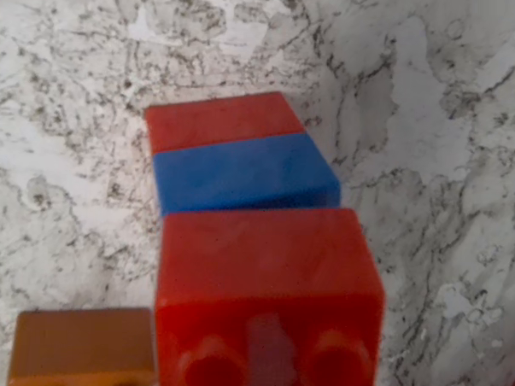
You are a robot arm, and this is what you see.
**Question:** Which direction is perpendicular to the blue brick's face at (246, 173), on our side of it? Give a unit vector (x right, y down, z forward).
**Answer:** x=0.01, y=-0.81, z=-0.58

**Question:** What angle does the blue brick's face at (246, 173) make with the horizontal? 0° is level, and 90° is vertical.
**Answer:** 87°

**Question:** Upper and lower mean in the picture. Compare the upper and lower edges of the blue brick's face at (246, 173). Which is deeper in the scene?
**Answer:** upper

